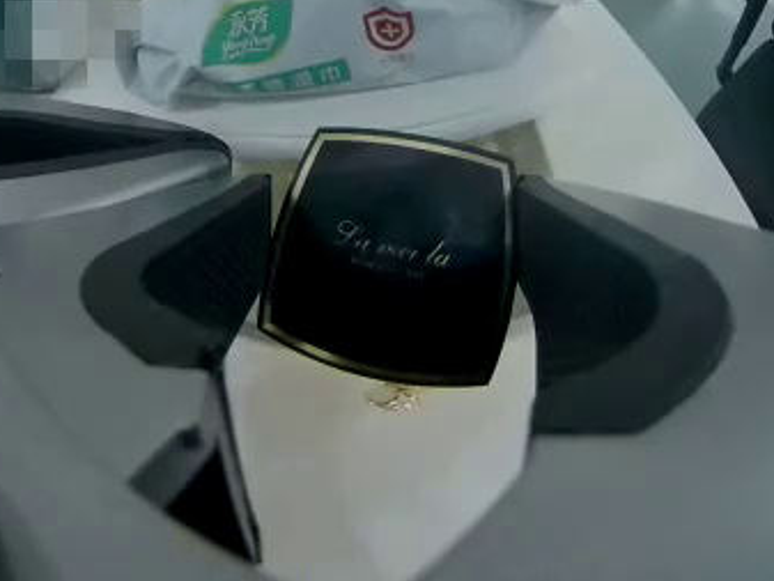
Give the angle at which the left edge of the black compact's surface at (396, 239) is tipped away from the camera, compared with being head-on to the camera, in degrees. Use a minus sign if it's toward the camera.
2

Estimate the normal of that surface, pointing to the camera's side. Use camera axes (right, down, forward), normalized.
(-0.05, 0.17, -0.98)

